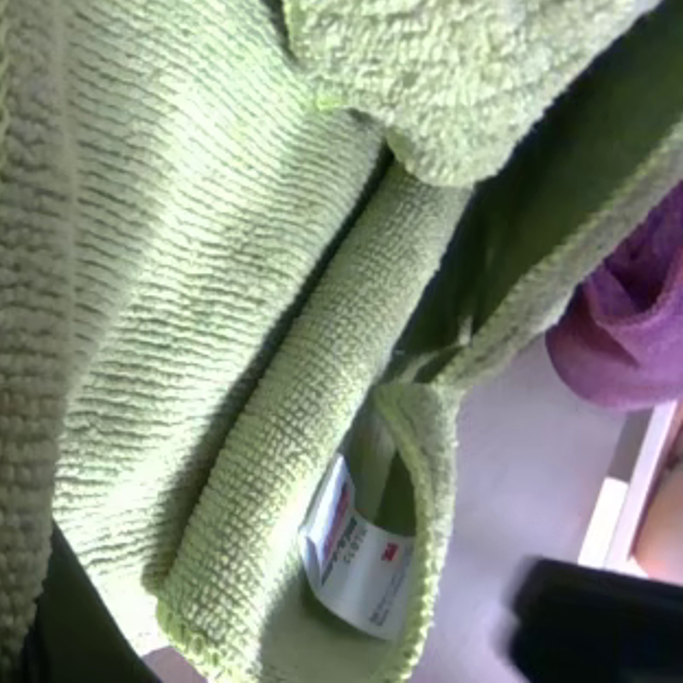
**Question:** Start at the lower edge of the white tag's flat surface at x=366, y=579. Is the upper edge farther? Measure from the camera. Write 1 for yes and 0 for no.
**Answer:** 1

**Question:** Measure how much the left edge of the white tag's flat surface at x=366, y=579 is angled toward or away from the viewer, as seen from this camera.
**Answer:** Toward by 11 degrees.

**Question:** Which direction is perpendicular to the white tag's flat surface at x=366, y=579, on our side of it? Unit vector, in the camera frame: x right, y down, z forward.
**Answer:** (0.16, -0.45, -0.88)

